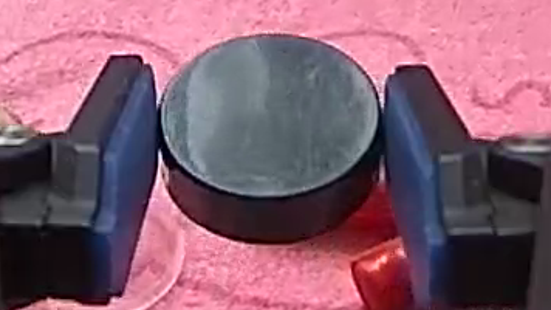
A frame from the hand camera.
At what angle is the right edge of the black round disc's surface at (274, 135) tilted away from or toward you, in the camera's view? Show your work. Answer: Normal (right, down, forward): [-0.04, -0.58, -0.82]
Result: Toward by 3°.
